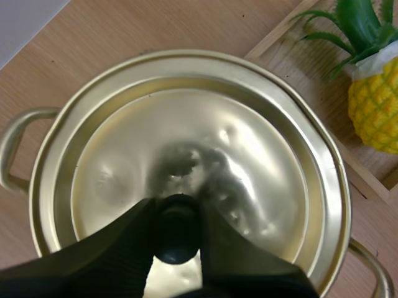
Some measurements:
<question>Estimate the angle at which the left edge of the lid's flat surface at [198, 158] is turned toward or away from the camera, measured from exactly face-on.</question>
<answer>3 degrees away</answer>
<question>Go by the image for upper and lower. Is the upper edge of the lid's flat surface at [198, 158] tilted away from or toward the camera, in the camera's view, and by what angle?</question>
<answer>6 degrees toward</answer>
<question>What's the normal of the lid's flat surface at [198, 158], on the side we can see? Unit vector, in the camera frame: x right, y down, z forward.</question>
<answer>(-0.06, 0.06, -1.00)</answer>
